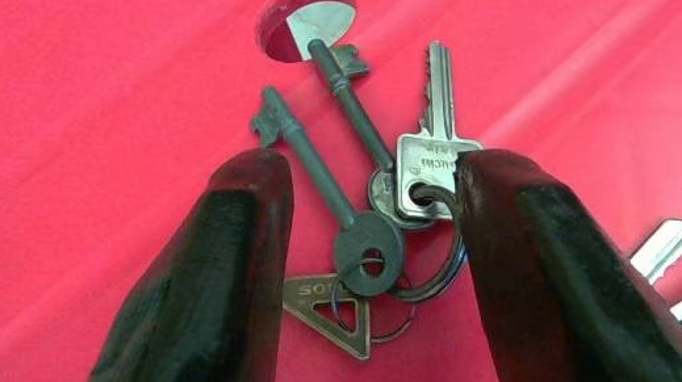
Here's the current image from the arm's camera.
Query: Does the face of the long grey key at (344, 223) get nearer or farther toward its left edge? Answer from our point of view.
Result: farther
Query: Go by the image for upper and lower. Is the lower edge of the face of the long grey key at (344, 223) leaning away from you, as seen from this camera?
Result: nope
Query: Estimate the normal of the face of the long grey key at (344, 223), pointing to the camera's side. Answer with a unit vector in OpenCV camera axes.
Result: (-0.34, -0.33, -0.88)
